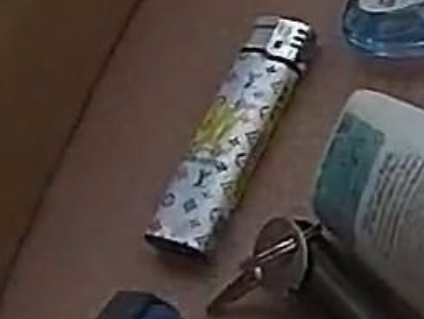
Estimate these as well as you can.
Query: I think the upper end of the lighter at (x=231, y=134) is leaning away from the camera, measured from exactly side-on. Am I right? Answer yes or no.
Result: Yes.
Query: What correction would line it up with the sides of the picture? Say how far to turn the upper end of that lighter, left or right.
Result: Turn it 27° left.
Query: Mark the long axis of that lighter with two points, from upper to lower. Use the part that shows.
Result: (x=293, y=15) and (x=171, y=255)
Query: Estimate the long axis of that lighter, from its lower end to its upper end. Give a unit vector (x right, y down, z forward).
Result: (0.43, -0.83, 0.36)
